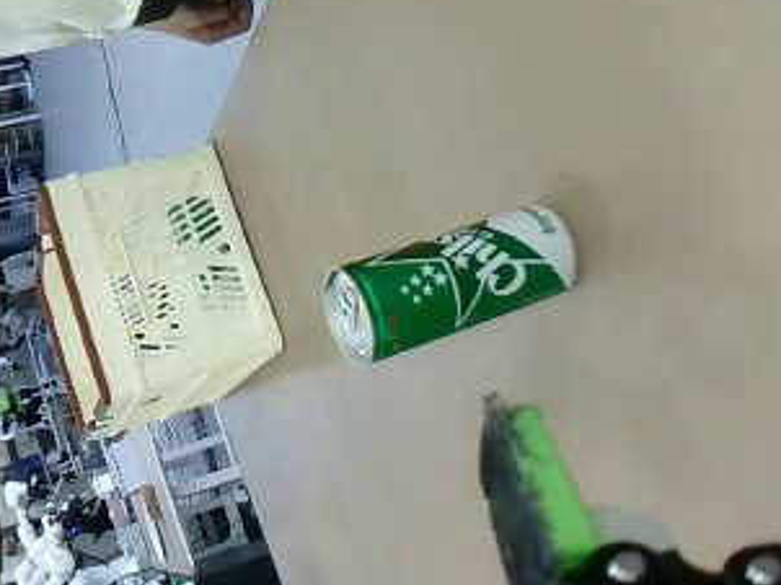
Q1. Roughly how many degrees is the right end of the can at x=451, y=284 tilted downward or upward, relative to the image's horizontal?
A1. 20 degrees up.

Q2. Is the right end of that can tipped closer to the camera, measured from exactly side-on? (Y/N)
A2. N

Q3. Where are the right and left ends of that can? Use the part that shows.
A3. x=571, y=239 and x=330, y=328

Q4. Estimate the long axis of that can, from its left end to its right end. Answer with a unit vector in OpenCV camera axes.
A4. [0.84, -0.30, 0.45]

